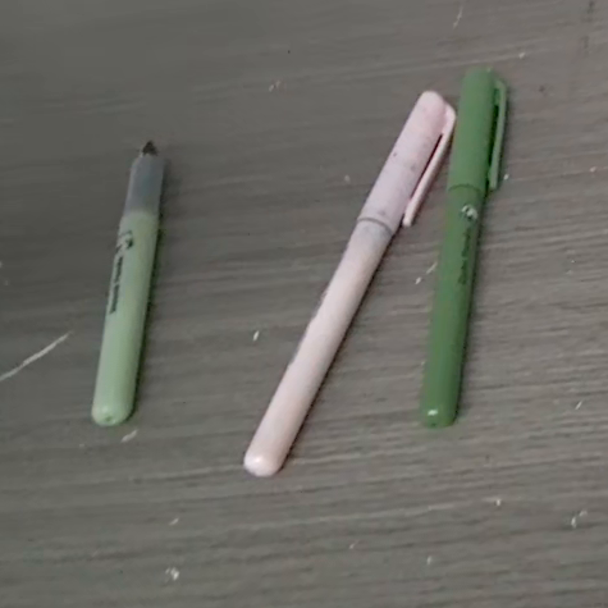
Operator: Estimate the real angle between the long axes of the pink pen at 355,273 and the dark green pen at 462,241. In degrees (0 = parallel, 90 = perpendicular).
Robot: 16°
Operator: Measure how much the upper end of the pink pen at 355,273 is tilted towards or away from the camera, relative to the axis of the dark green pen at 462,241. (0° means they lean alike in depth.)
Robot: towards the camera by 10°
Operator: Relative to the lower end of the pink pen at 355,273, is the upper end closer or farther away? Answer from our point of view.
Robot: farther away
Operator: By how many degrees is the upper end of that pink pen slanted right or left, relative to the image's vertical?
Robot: right by 27°
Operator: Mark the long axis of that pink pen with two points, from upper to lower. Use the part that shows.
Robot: 445,98 and 252,474
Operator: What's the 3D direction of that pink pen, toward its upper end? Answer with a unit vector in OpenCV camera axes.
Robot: x=0.41, y=-0.85, z=0.34
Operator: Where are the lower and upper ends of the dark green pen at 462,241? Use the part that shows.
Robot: 433,426 and 489,68
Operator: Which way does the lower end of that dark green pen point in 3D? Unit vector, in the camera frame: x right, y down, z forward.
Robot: x=-0.19, y=0.84, z=-0.51
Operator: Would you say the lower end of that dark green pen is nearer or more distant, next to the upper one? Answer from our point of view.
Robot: nearer
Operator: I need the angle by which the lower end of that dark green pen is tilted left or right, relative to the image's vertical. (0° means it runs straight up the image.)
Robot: left by 9°
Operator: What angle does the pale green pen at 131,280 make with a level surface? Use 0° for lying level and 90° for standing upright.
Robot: 1°
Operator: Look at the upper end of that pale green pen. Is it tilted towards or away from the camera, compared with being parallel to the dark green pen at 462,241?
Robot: away from the camera
